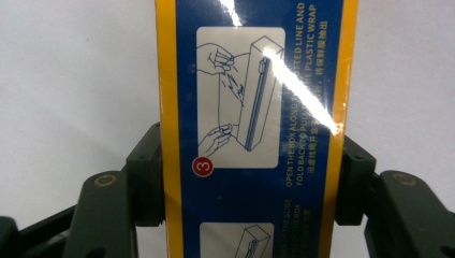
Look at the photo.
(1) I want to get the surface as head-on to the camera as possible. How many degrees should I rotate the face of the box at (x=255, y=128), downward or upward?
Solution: Turn it 11 deg up
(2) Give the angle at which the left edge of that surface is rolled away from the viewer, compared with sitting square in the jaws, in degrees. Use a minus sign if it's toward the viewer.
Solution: 0
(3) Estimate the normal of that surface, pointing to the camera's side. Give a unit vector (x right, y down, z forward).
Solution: x=0.01, y=0.20, z=-0.98
